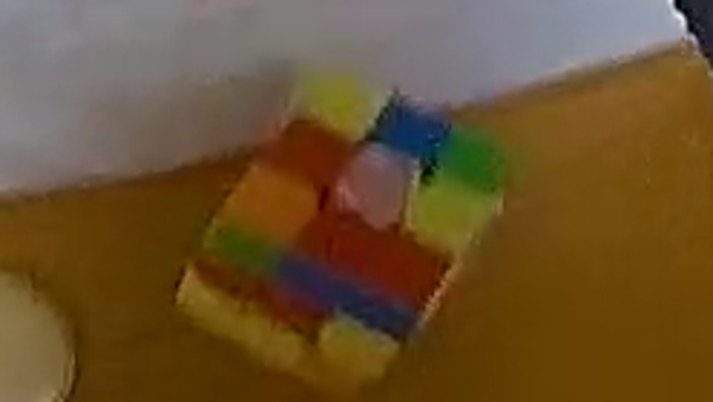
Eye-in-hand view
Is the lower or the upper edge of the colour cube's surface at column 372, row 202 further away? The upper edge.
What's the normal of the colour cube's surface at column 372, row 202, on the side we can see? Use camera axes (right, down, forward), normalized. (0.22, -0.54, -0.81)
